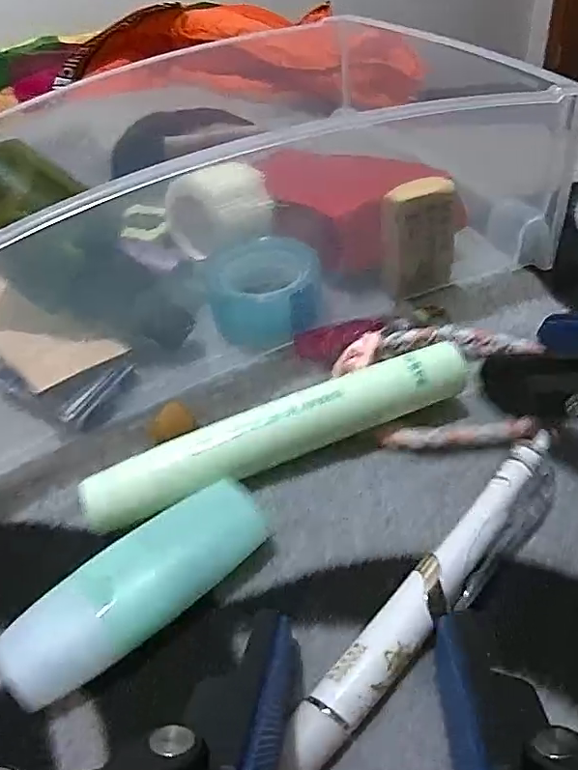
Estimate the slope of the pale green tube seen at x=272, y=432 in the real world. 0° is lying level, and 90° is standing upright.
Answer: 5 deg
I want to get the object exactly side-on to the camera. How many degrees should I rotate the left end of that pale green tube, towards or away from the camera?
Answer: turn it 2 deg away from the camera
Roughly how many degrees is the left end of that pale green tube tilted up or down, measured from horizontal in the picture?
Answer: 21 deg down
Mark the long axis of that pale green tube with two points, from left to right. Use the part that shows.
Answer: x=82, y=509 and x=465, y=361
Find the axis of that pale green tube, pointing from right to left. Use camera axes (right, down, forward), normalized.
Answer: (-0.93, 0.35, -0.09)
